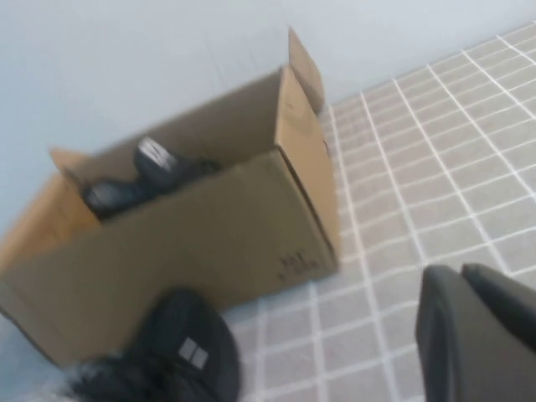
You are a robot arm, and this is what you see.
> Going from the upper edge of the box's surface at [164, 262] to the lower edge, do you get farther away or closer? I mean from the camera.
farther away
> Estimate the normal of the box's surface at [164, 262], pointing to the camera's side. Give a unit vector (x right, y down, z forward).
x=-0.04, y=0.55, z=-0.84
